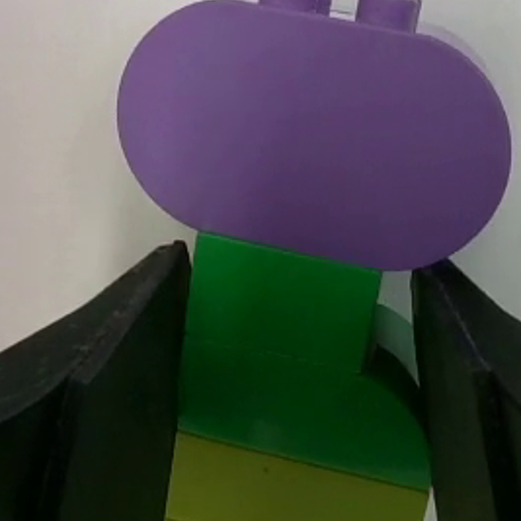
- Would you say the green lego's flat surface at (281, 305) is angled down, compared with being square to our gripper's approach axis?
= No.
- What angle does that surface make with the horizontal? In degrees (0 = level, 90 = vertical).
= 5 degrees.
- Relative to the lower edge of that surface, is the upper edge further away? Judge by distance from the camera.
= No.
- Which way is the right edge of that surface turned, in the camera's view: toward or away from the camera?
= Toward.
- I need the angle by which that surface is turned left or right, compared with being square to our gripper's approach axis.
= 9 degrees left.
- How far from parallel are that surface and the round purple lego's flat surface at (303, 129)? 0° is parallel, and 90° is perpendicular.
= 2 degrees.
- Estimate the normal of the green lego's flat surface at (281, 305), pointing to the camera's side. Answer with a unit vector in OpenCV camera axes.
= [-0.22, 0.34, -0.91]
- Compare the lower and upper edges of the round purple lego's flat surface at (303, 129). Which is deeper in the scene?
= Lower.
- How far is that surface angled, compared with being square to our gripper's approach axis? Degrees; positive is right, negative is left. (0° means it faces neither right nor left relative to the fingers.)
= -7
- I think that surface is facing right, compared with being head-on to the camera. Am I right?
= No.
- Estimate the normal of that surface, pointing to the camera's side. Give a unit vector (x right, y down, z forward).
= [-0.19, 0.36, -0.91]
